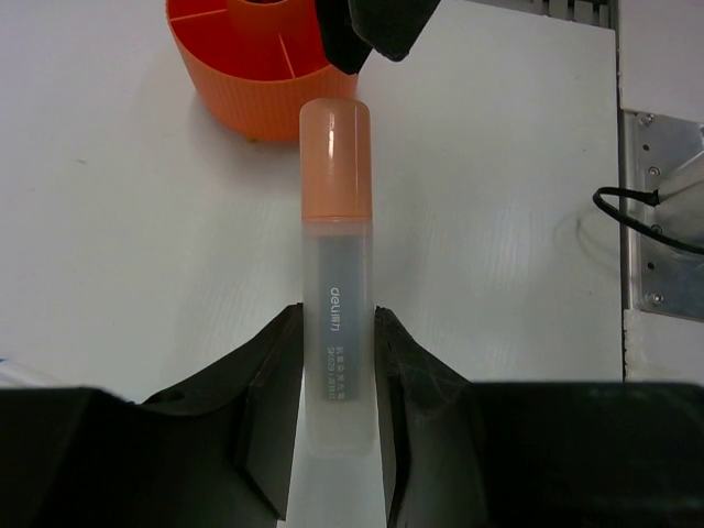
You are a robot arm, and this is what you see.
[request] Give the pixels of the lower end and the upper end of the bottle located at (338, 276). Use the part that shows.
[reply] (342, 456) and (333, 99)
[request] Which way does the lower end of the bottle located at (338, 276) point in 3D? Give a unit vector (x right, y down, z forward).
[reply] x=0.03, y=1.00, z=-0.04
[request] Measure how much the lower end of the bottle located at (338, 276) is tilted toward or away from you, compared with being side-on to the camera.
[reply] 1 degree toward.
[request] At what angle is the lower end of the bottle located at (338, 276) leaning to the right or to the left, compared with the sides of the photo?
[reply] 1 degree right.
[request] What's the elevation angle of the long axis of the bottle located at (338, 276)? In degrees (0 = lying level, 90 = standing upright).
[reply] 15 degrees.
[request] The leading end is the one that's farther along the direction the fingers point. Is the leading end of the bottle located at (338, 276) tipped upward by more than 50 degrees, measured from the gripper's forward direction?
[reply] No.
